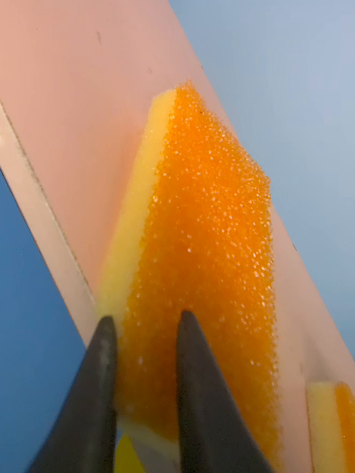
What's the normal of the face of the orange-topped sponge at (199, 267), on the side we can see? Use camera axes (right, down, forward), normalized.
x=0.75, y=-0.29, z=-0.59

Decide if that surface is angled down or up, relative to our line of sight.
up

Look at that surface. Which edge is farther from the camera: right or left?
the right edge

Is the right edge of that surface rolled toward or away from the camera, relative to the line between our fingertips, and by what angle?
44 deg away from the camera

